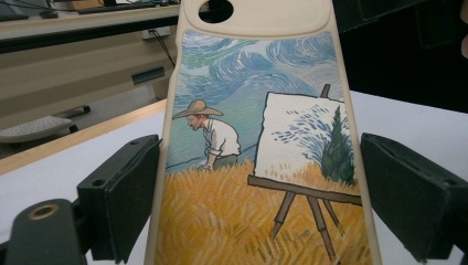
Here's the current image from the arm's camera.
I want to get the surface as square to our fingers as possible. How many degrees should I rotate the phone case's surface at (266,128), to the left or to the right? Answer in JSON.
{"turn": "right", "degrees": 2}
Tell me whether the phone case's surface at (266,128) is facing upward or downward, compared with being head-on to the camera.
Up
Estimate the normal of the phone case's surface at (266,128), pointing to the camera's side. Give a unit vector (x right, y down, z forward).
x=-0.02, y=-0.37, z=-0.93
